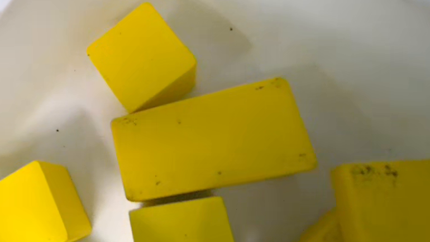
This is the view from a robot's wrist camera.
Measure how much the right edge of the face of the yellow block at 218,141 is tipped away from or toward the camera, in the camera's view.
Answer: 4 degrees away
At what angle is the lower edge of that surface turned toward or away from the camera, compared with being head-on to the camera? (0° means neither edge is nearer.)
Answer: 7 degrees toward
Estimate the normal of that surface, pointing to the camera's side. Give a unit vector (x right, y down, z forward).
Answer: x=0.07, y=-0.17, z=-0.98
